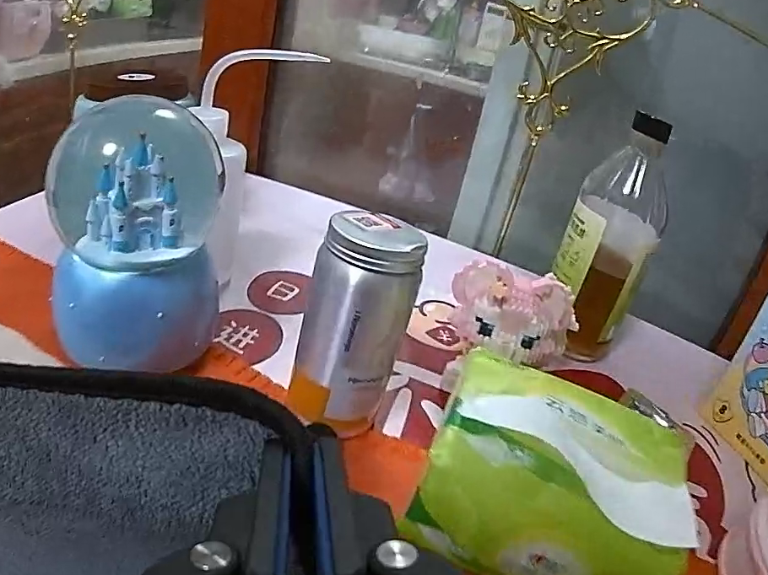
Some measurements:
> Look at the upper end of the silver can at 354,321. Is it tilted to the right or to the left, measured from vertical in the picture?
to the right
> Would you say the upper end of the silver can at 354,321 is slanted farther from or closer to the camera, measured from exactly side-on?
closer to the camera
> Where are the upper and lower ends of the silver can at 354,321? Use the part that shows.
381,214 and 325,429
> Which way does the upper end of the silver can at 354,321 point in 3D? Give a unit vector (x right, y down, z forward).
[0.25, -0.91, -0.34]
